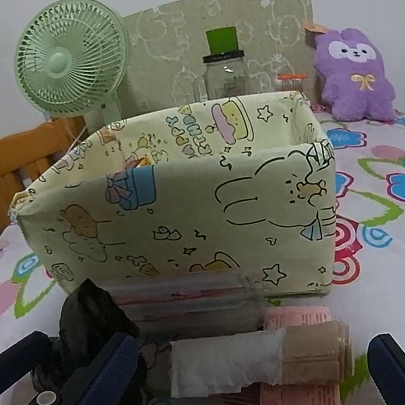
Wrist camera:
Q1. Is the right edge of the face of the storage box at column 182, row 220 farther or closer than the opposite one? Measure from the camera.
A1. Closer.

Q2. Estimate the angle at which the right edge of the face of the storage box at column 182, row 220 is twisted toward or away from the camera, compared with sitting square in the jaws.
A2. 1 deg toward.

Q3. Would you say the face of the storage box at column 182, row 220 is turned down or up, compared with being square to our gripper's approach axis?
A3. Down.

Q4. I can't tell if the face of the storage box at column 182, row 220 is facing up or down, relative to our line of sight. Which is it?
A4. Down.

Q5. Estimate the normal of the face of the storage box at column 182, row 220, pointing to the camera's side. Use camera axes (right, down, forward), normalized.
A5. x=-0.15, y=0.54, z=-0.83

